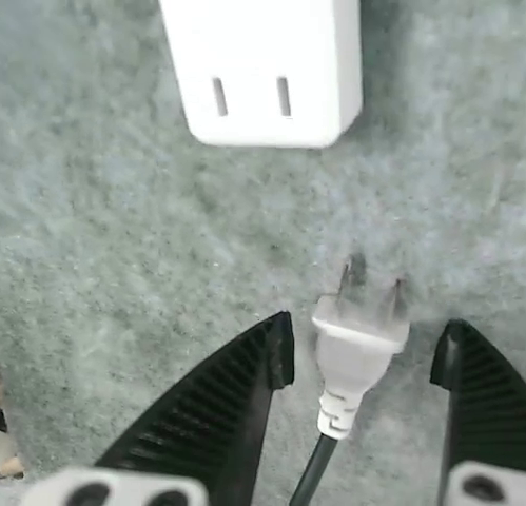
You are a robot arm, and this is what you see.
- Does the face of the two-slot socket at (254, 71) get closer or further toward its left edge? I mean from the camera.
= further
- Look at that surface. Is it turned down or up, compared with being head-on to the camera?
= down
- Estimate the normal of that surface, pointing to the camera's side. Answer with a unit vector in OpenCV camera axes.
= (-0.32, 0.49, -0.81)
